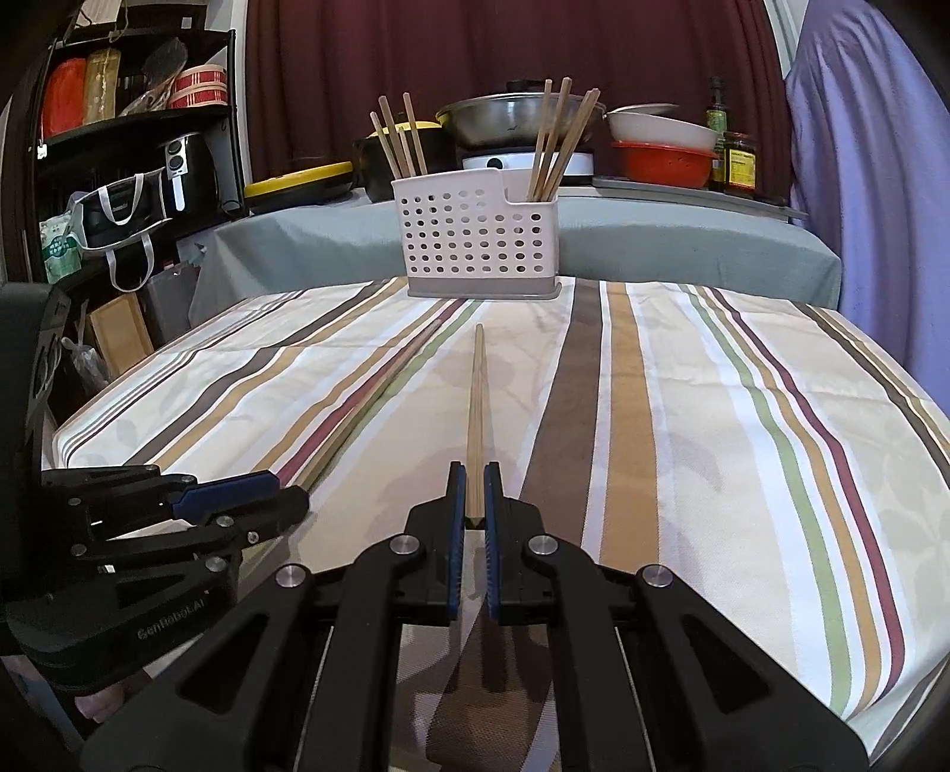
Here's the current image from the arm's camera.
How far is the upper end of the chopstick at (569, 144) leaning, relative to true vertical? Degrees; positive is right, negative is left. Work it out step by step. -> Ends: upper (595, 88); lower (543, 202)
Axis, lower to upper (right, down, forward): [0.23, -0.47, -0.85]
Up: [-0.09, -0.85, -0.52]
Result: 27
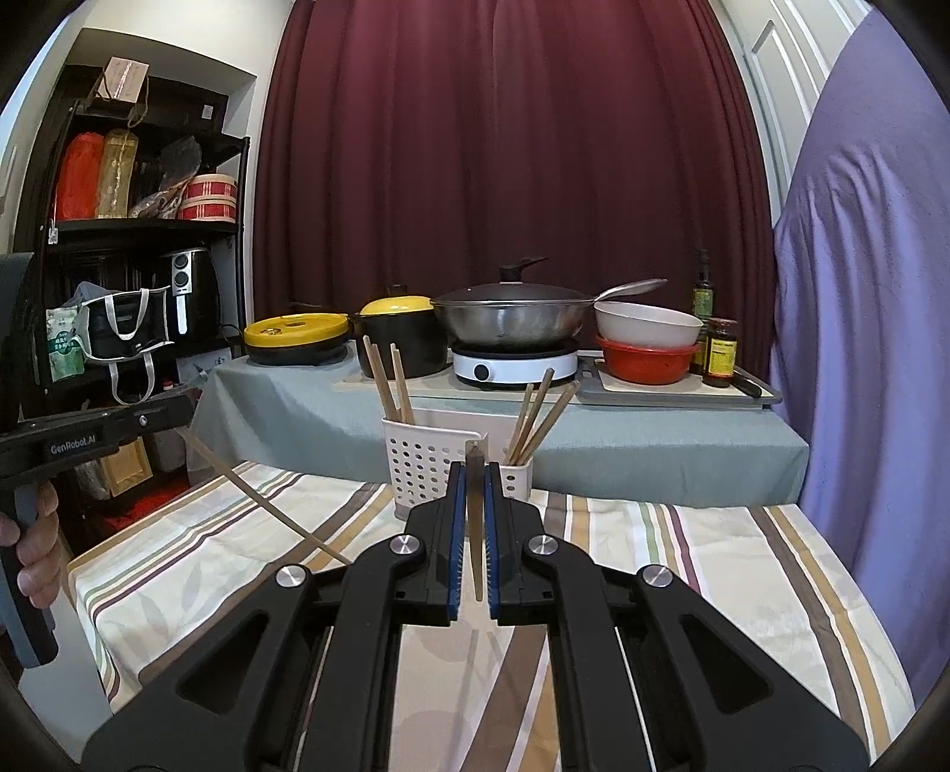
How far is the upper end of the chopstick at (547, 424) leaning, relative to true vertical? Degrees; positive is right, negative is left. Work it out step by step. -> Ends: upper (577, 380); lower (516, 467)
Axis, lower to upper (right, down, forward): [0.32, -0.70, -0.64]
Up: [-0.03, -0.97, -0.24]
Result: 27
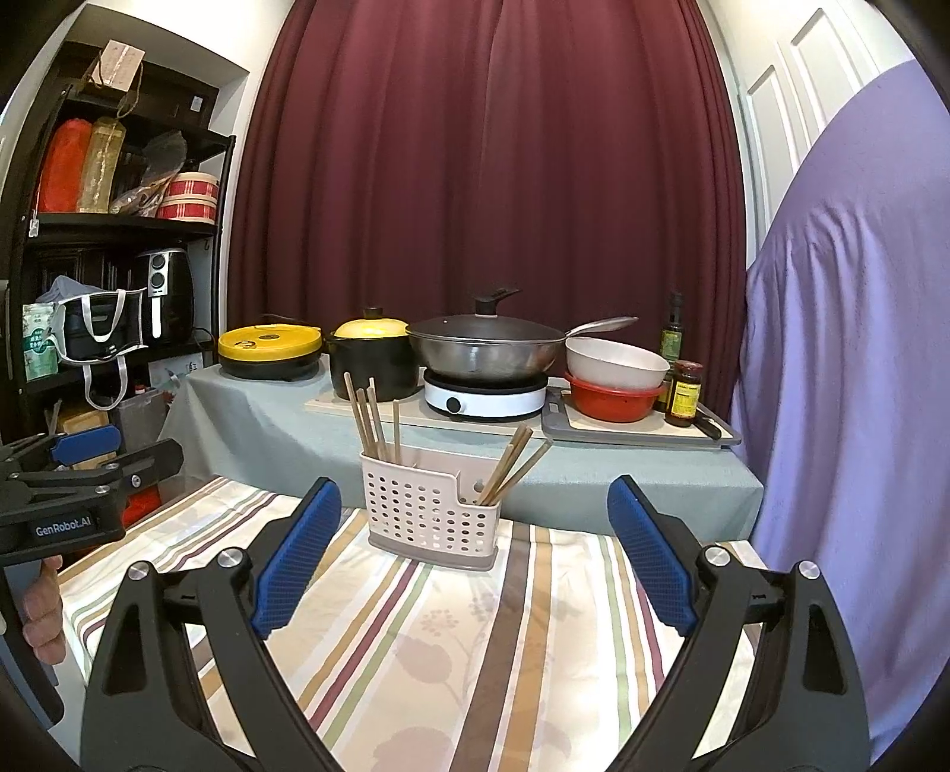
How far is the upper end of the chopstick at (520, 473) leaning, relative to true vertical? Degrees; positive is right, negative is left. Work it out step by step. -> Ends: upper (551, 441); lower (487, 505)
Axis, lower to upper (right, down, forward): [0.45, -0.69, -0.56]
Up: [0.05, -0.97, -0.23]
Result: 30
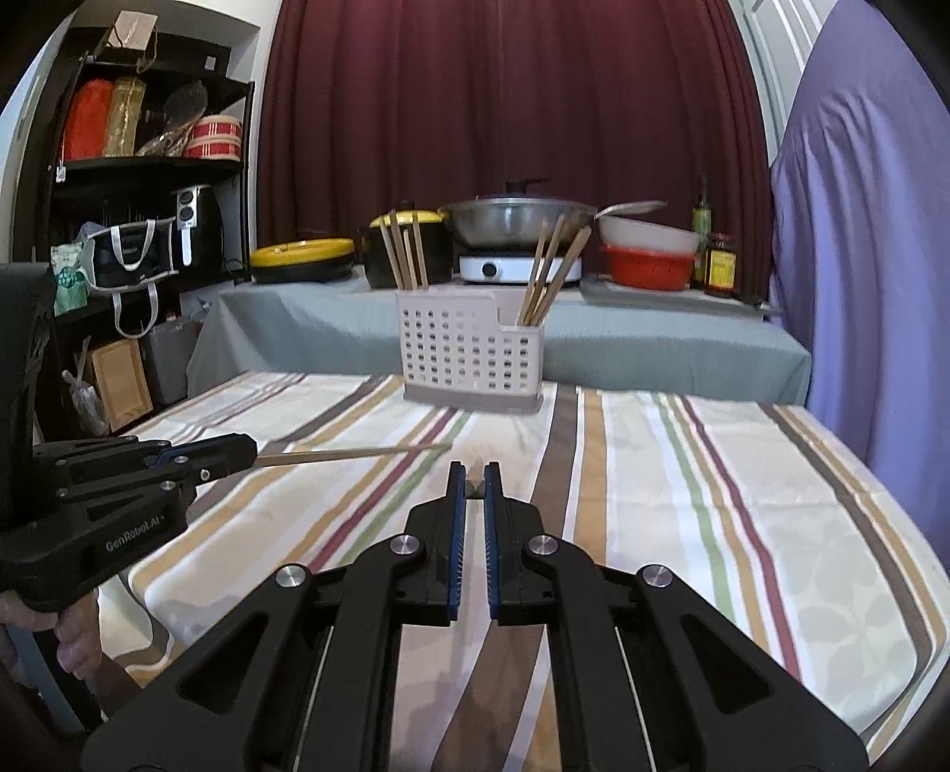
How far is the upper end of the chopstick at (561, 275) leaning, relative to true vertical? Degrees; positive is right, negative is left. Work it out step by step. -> Ends: upper (588, 225); lower (533, 326)
Axis, lower to upper (right, down, forward): [0.29, -0.60, -0.74]
Up: [-0.02, -0.93, -0.35]
Result: 27
